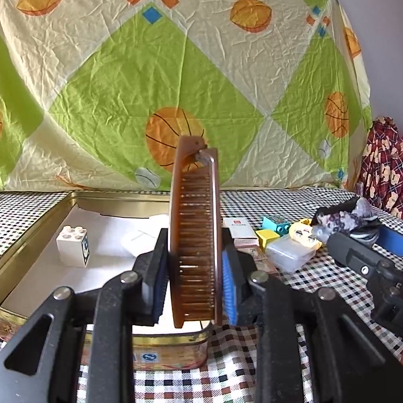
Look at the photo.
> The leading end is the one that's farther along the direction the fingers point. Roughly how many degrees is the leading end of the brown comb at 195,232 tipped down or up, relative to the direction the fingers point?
57° up.
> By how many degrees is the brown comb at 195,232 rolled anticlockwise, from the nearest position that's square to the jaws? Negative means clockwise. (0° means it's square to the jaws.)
1
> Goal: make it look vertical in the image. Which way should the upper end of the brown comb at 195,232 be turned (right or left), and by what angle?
Turn it 1° right.
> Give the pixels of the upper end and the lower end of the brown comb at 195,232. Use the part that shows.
194,135 and 196,328
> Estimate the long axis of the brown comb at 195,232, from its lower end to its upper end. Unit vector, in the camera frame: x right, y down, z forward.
x=-0.02, y=-0.98, z=0.21
